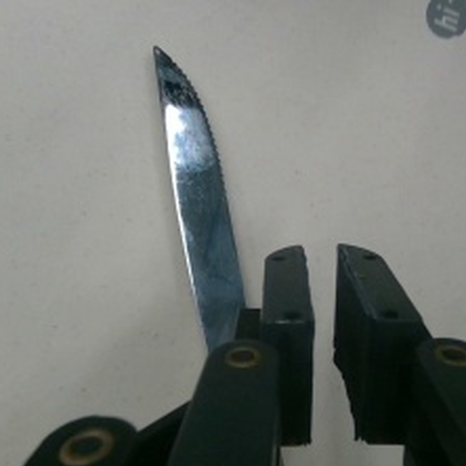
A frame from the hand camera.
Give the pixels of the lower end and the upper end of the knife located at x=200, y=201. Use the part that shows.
x=229, y=345 and x=170, y=45

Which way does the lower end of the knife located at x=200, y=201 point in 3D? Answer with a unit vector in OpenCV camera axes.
[0.19, 0.92, -0.33]

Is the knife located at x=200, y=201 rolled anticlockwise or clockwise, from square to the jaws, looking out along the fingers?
Anticlockwise

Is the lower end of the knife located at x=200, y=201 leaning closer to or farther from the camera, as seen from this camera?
Closer

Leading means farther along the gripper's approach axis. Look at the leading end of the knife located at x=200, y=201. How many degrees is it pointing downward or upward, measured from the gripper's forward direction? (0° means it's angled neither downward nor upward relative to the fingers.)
Up by 57 degrees

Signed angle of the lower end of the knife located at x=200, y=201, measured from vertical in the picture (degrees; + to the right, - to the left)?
11

